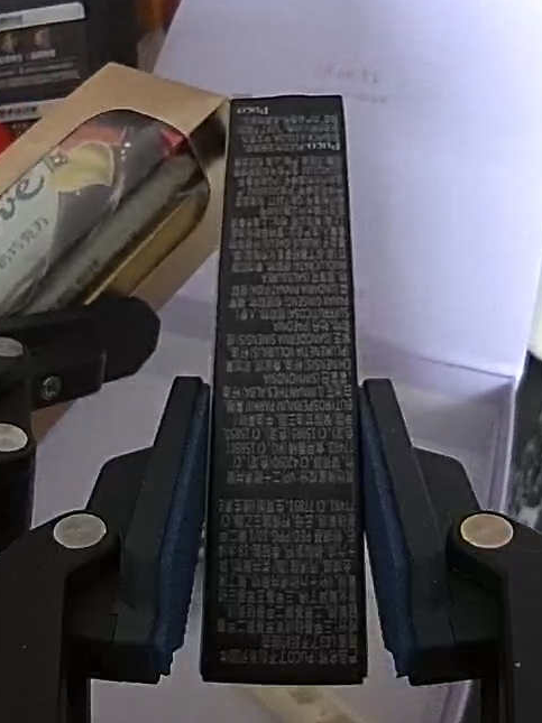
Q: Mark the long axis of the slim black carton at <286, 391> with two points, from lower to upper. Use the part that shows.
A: <286, 684> and <285, 95>
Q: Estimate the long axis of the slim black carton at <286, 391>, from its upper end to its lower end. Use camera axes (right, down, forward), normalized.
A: (-0.01, 0.91, -0.42)
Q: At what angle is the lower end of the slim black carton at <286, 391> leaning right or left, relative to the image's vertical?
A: 0°
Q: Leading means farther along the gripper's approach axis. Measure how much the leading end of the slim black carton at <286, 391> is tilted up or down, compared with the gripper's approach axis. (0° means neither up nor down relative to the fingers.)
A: 38° up
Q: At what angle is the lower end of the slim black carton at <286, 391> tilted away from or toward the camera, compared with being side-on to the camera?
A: 27° toward
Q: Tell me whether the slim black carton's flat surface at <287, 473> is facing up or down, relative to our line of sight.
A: up
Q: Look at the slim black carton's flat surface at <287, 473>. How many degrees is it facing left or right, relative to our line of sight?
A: 3° left
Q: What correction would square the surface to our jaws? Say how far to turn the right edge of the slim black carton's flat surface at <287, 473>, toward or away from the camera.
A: turn it 3° away from the camera
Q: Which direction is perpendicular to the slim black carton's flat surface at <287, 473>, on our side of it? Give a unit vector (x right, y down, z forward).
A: (-0.07, -0.43, -0.90)
